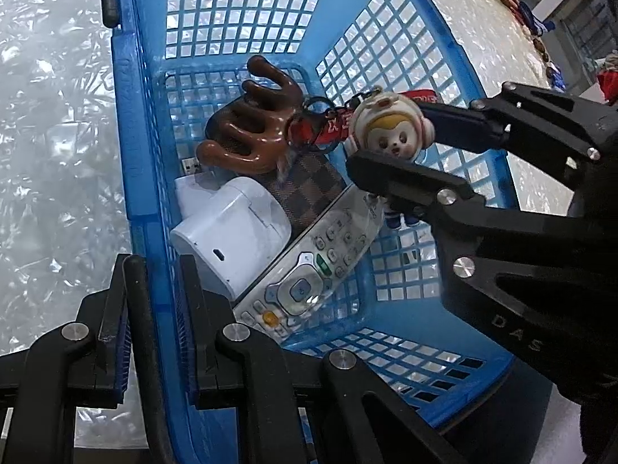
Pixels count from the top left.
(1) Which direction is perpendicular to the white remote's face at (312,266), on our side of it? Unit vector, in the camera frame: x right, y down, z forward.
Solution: (0.53, 0.15, -0.83)
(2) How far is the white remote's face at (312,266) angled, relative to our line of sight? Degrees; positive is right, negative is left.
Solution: 34
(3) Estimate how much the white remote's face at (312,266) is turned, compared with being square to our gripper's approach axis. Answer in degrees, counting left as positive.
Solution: -7
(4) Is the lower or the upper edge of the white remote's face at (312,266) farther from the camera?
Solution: The lower edge
